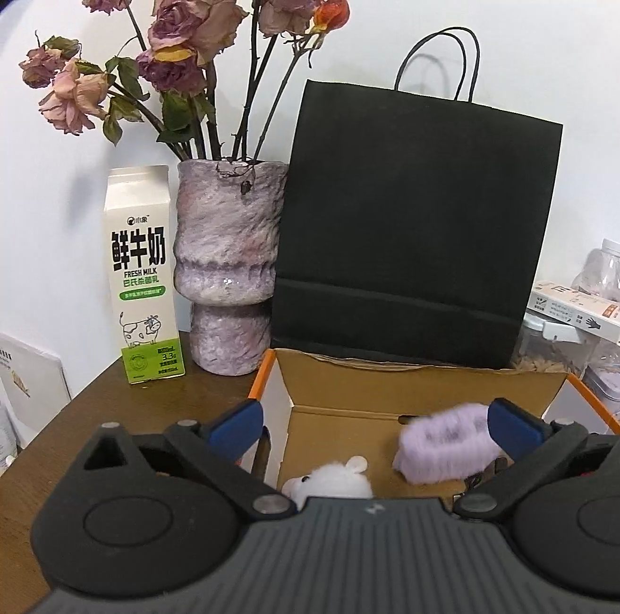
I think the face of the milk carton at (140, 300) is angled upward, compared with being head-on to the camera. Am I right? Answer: no
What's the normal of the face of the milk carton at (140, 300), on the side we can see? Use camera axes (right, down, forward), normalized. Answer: x=0.44, y=0.35, z=-0.83
